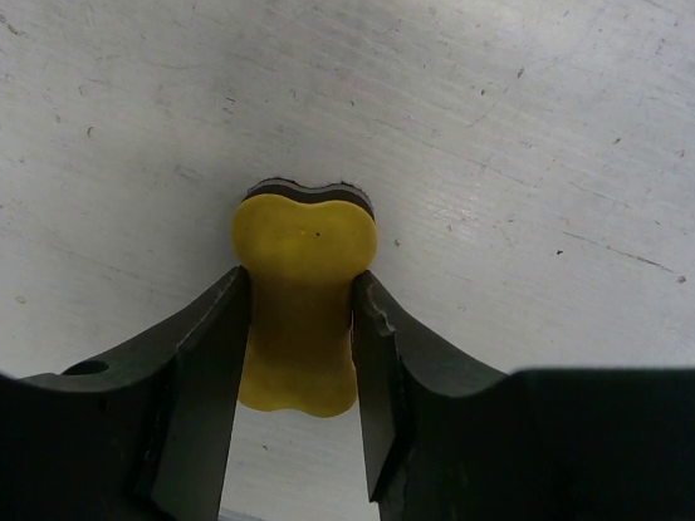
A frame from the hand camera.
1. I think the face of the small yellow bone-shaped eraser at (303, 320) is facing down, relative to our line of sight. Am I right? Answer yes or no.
yes
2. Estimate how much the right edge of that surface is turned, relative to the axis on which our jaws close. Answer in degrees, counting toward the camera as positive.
3
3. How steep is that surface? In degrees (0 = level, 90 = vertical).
3 degrees
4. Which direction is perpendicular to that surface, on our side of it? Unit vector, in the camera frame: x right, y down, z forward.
(0.00, 0.38, -0.92)
